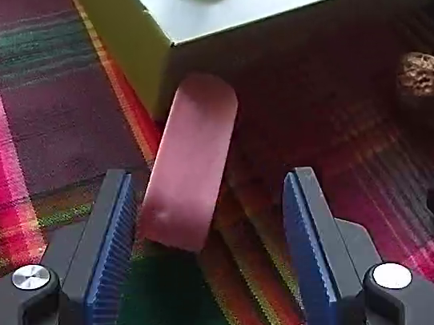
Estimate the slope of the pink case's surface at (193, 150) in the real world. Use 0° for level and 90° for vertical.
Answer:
6 degrees.
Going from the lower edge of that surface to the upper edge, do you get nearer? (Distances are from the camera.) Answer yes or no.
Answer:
No.
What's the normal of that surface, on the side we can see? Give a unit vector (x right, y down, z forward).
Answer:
[0.19, -0.39, -0.90]
